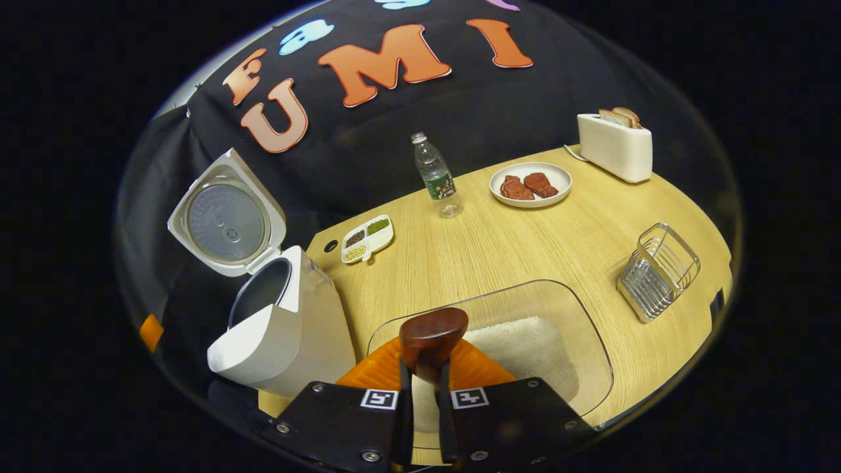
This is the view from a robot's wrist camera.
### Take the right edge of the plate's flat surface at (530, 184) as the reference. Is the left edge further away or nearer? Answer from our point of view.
further away

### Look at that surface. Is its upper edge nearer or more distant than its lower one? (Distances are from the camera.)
more distant

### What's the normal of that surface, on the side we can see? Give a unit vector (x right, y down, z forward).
(-0.42, -0.68, -0.60)

